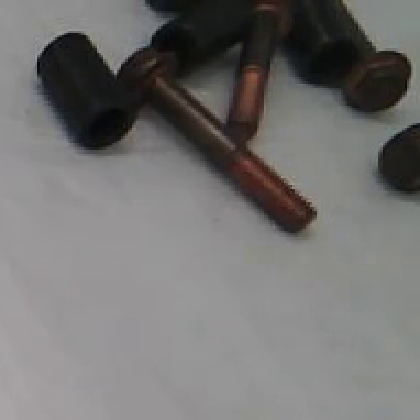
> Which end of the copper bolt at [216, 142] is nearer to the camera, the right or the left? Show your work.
Ends: left [130, 58]; right [302, 227]
Axis, right to left (right, down, forward): [-0.66, -0.72, 0.21]
Result: right
